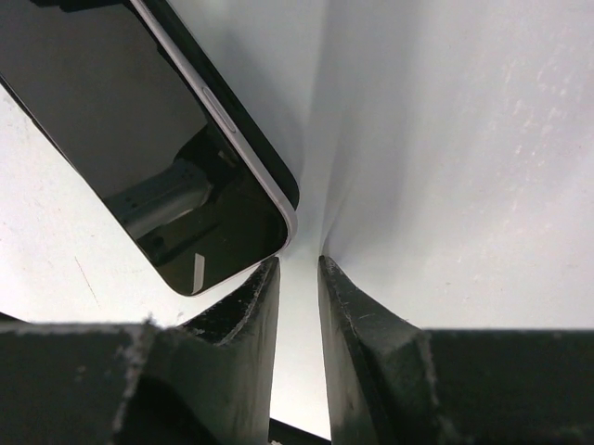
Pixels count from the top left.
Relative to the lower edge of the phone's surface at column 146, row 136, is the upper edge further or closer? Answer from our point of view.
Closer.
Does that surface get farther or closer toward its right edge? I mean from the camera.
Closer.
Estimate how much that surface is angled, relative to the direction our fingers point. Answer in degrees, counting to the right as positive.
-16
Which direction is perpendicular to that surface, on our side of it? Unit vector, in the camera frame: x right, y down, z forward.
x=-0.26, y=0.40, z=-0.88
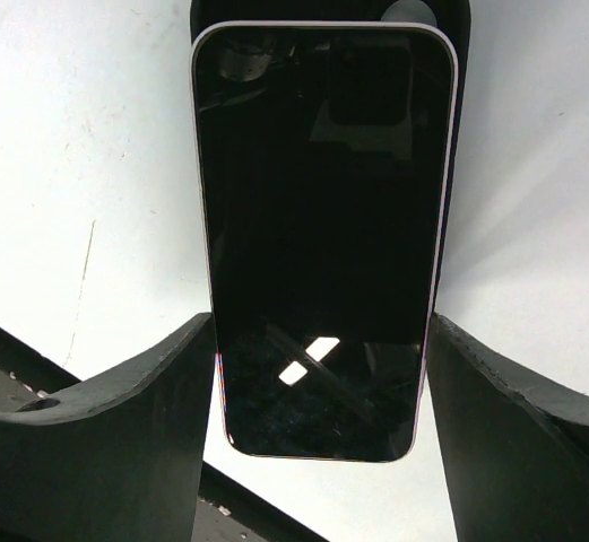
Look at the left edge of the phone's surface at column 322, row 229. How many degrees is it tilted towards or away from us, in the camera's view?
Away from us by 2°.
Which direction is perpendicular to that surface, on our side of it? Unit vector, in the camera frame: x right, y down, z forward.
x=-0.10, y=0.38, z=-0.92
